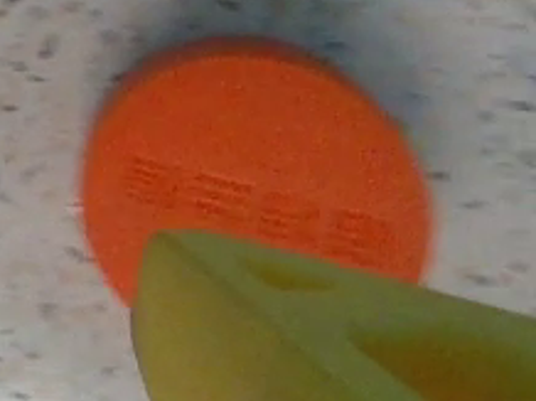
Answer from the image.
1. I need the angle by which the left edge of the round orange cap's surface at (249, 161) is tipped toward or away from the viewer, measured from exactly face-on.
3° toward the viewer
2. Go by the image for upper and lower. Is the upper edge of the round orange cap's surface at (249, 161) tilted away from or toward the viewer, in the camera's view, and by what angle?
14° toward the viewer
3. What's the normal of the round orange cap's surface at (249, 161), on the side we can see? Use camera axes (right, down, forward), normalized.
x=0.05, y=0.28, z=-0.96
